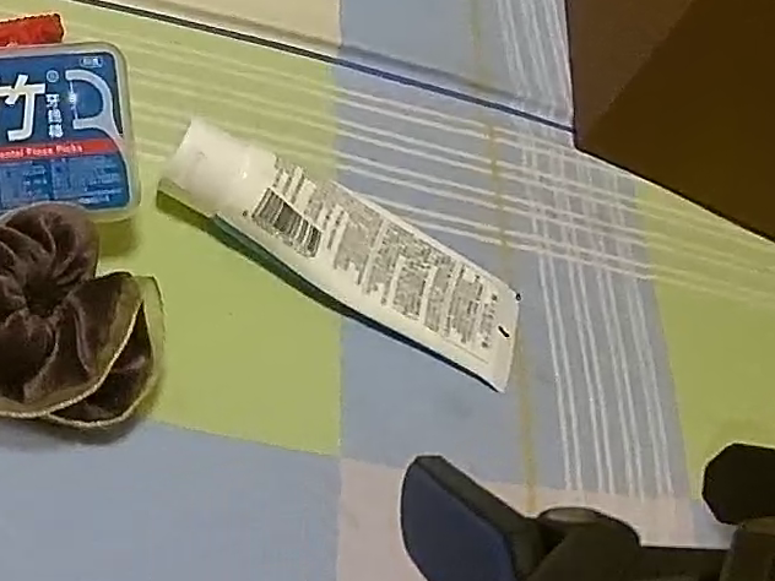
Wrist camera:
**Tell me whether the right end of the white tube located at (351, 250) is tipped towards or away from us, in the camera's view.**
away from us

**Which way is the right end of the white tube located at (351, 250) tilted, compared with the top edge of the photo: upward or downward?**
downward

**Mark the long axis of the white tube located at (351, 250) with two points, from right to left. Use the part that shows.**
(526, 351) and (174, 152)

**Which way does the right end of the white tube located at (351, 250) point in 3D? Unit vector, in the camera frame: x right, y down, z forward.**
(0.80, 0.45, 0.39)

